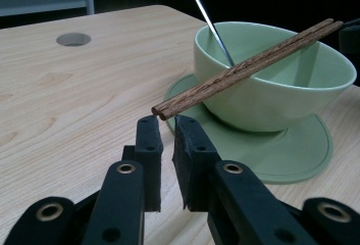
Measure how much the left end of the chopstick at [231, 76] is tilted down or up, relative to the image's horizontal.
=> Down by 27 degrees
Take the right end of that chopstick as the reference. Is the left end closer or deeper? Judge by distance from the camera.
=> Closer
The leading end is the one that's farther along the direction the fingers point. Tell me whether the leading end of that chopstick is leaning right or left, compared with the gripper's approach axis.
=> Right
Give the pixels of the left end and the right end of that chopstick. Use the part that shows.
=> [154, 116] and [341, 19]
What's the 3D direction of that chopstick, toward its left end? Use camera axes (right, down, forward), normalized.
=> (-0.73, 0.42, -0.53)
